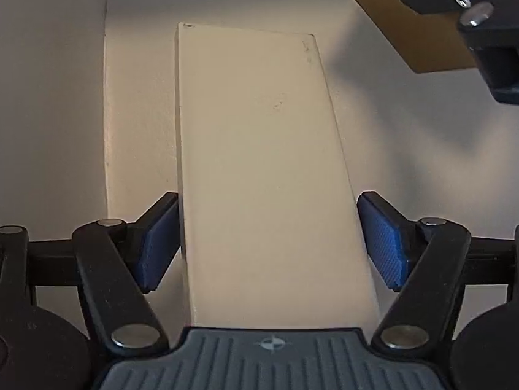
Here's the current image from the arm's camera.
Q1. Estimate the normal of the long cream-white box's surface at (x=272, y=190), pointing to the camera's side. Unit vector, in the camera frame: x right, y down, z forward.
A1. x=0.11, y=-0.42, z=-0.90

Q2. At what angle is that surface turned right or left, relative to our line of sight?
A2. 8 deg right

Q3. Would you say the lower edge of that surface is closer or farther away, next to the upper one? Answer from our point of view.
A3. closer

